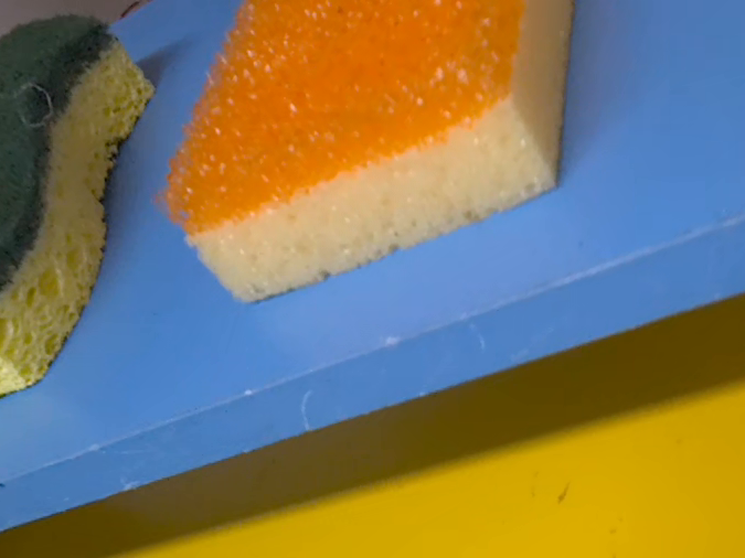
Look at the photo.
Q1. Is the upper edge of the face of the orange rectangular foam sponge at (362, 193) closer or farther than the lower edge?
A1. Closer.

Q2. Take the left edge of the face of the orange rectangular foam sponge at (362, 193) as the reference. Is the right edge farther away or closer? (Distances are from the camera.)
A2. Closer.

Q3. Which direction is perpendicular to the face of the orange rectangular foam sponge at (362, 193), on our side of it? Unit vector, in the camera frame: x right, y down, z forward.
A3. x=-0.26, y=0.61, z=-0.75

